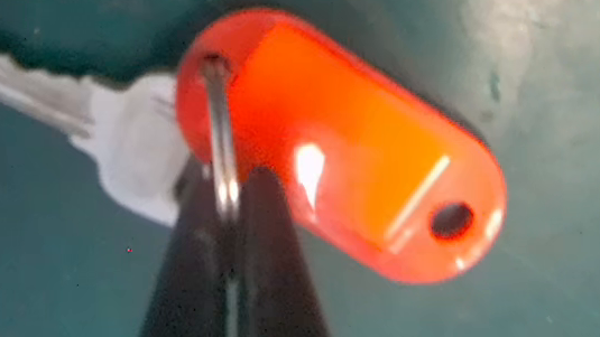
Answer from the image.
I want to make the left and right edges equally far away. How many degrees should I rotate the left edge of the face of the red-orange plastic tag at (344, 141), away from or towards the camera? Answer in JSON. {"turn": "away", "degrees": 5}
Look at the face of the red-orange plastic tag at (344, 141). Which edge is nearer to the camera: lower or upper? the upper edge
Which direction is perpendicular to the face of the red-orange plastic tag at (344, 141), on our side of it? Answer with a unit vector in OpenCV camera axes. x=0.02, y=0.51, z=-0.86
